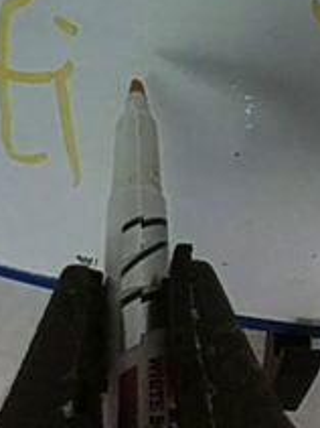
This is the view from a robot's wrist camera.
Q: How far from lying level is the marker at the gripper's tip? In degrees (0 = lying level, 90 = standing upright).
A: 41°
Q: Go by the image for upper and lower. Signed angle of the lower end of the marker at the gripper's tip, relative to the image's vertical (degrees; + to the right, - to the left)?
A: 0
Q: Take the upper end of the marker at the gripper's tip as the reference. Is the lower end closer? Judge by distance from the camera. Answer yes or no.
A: Yes
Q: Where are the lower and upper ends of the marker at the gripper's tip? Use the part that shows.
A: (137, 427) and (138, 80)
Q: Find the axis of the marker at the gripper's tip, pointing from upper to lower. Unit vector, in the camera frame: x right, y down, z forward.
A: x=0.03, y=0.63, z=-0.78
